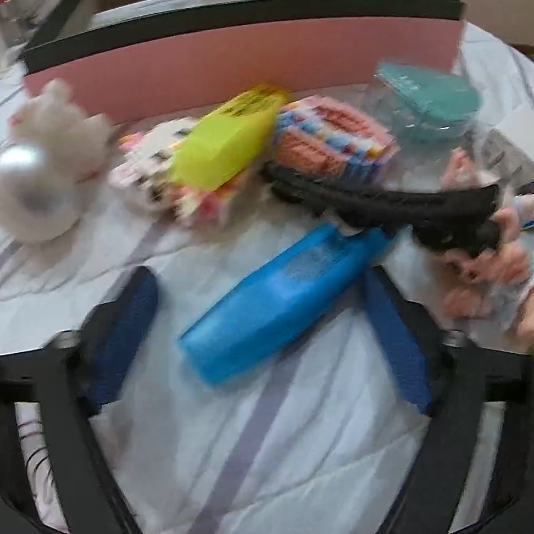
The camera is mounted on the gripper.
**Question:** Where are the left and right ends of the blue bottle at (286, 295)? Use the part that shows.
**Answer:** (191, 363) and (376, 220)

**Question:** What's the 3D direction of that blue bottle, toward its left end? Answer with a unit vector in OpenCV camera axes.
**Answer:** x=-0.77, y=0.56, z=-0.30

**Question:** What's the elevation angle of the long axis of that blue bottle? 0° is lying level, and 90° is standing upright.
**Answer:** 0 deg

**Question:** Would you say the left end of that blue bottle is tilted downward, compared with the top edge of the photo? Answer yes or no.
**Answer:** Yes

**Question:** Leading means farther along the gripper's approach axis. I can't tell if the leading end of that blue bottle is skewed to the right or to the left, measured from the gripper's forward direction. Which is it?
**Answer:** Right

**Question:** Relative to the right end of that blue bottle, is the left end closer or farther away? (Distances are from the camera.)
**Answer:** Closer

